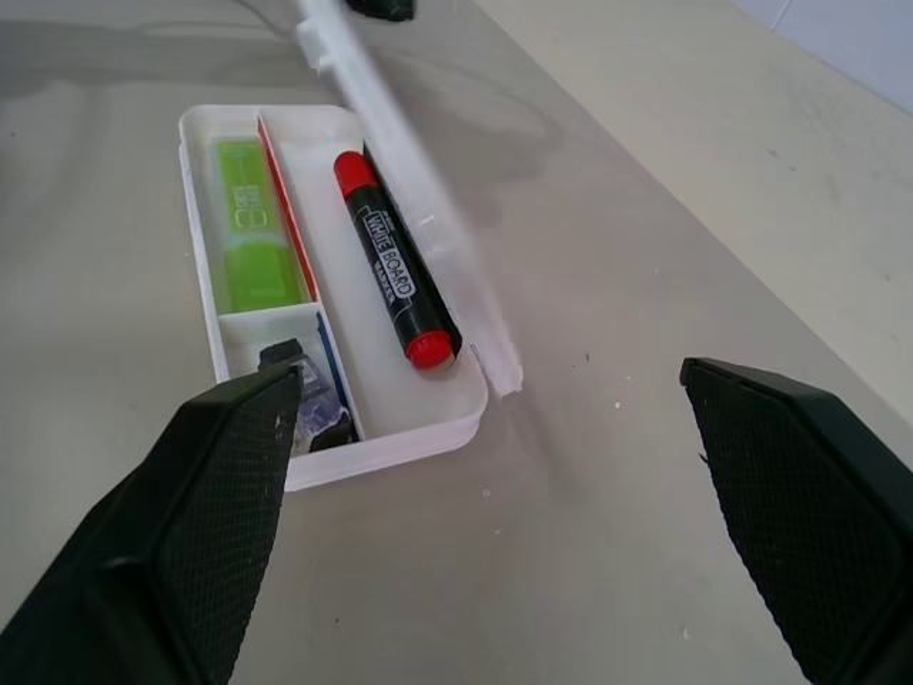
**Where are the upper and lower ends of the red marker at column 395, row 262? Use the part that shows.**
column 347, row 151 and column 440, row 366

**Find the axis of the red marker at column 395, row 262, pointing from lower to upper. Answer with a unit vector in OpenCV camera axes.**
(-0.36, -0.77, 0.52)

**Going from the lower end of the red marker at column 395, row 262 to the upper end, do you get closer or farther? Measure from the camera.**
Farther

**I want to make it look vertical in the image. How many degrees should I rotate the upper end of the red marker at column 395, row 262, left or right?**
Turn it 23 deg right

